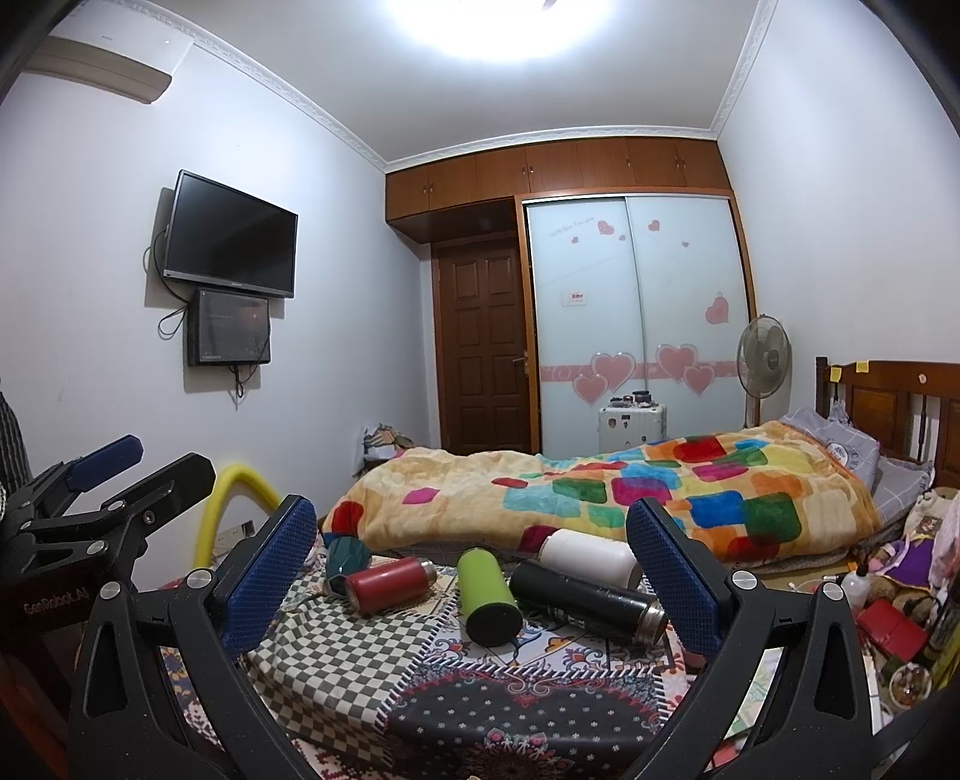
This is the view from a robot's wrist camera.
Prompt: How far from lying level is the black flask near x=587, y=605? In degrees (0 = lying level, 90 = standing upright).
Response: 0 degrees

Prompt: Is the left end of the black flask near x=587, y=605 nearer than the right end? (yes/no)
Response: No

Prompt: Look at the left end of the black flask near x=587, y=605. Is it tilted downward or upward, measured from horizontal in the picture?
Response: Up

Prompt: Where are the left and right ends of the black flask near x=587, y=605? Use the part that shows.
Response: x=510, y=577 and x=666, y=626

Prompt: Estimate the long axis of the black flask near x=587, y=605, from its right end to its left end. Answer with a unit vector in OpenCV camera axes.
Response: x=-0.69, y=0.03, z=0.72

